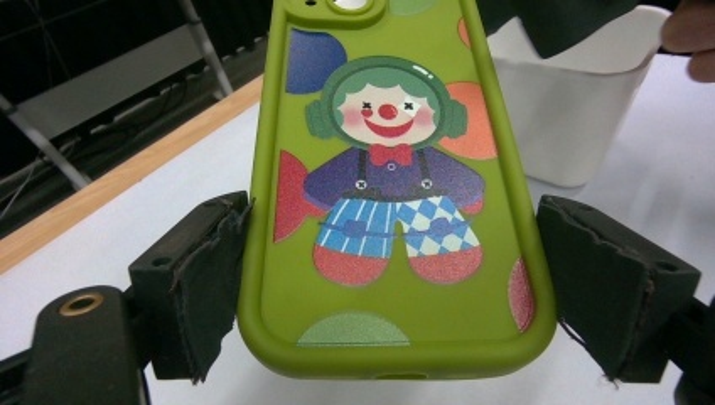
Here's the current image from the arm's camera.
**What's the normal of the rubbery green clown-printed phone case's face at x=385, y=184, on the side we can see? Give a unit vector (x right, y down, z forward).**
(0.02, -0.43, -0.90)

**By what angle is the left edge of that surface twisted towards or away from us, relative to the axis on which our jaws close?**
1° towards us

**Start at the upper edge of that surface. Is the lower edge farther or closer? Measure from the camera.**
closer

